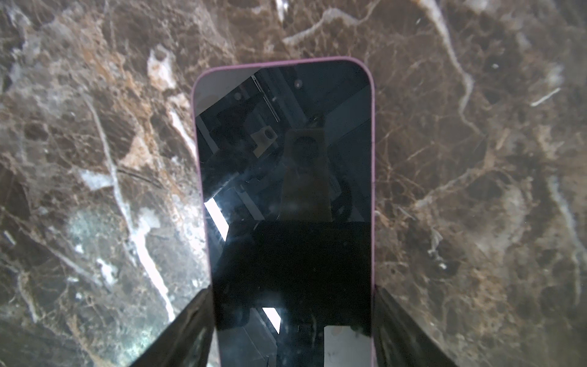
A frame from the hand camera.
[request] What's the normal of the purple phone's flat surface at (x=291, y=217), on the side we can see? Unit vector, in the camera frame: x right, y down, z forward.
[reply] x=-0.02, y=0.11, z=-0.99
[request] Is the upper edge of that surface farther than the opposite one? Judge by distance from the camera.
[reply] no
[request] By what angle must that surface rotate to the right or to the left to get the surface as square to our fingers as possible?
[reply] turn it 2° to the right
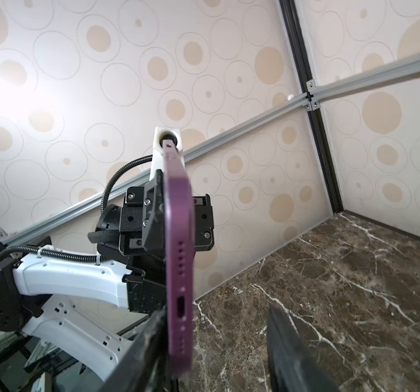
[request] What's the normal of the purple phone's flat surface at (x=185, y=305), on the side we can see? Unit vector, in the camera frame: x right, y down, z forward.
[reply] x=0.03, y=0.29, z=-0.96
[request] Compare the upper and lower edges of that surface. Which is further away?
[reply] the lower edge
